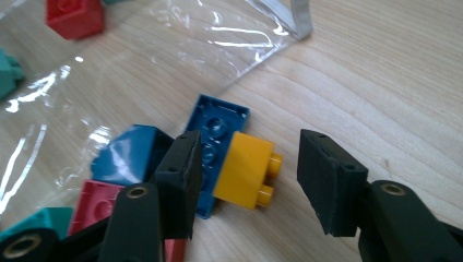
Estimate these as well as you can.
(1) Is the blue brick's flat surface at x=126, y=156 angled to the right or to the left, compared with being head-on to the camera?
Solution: Left
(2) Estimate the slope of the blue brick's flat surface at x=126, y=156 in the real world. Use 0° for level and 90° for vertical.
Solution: 2°
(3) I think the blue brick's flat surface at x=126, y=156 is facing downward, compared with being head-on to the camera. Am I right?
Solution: No
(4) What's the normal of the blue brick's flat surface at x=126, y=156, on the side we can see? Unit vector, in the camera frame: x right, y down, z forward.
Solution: (-0.15, -0.25, -0.96)
